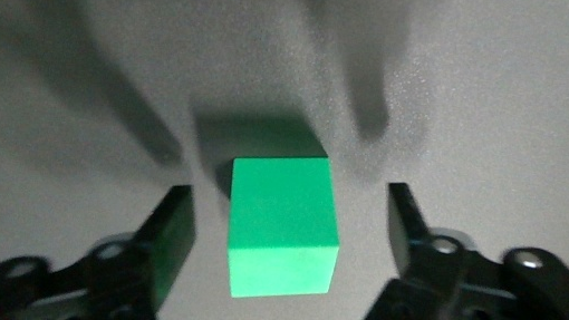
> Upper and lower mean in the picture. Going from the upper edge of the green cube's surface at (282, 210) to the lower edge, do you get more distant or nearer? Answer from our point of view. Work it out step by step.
Normal (right, down, forward): (0.04, -0.53, -0.85)
Result: nearer
